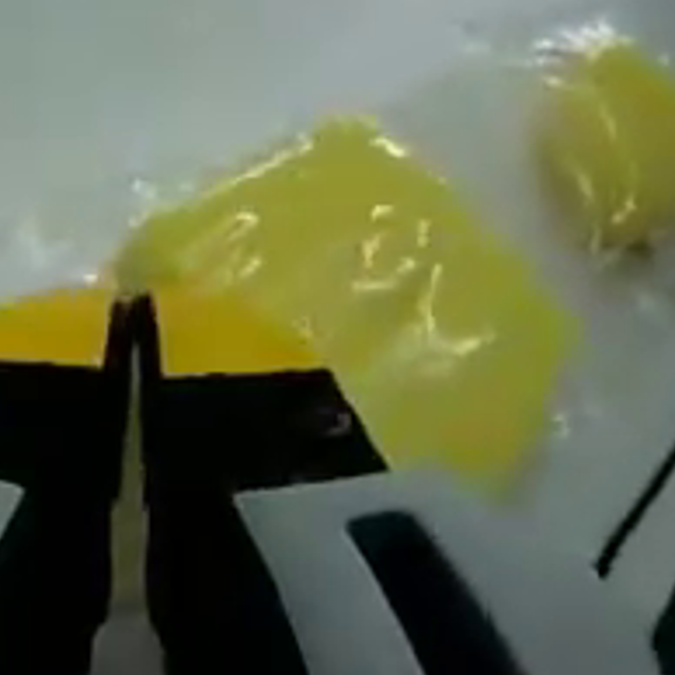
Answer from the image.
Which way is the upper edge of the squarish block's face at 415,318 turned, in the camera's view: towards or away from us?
away from us

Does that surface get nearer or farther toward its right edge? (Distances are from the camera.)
farther

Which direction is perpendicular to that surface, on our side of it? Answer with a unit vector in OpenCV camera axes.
(0.53, -0.29, -0.80)

